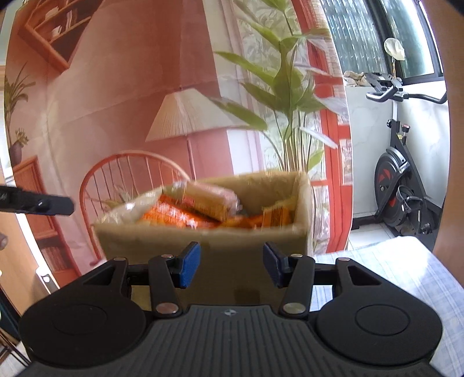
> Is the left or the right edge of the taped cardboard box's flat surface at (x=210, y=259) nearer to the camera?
Right.
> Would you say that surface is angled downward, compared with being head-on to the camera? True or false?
True.
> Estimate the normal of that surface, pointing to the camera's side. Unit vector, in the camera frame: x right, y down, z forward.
(-0.29, 0.31, -0.90)
